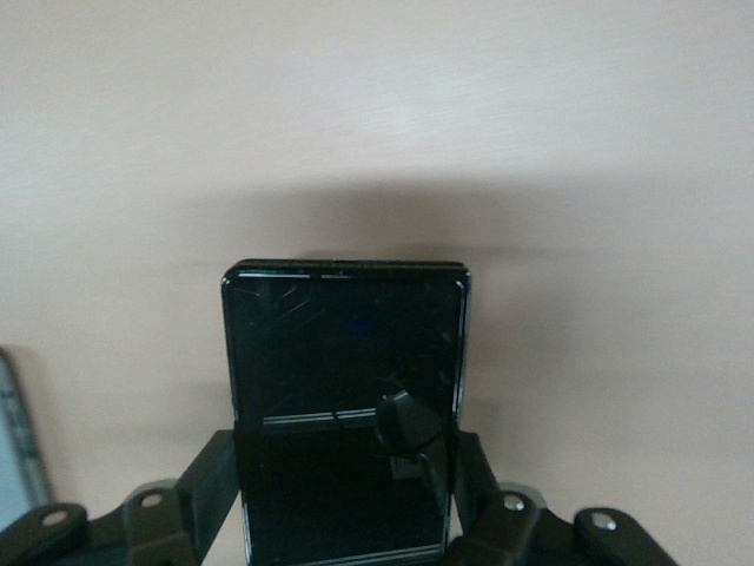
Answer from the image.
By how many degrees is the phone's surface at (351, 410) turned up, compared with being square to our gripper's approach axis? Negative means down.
-8

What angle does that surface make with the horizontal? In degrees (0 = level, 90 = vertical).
9 degrees

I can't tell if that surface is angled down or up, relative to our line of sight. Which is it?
down

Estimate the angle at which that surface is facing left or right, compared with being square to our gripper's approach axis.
right by 2 degrees

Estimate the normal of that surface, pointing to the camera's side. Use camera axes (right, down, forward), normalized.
[0.04, 0.25, -0.97]

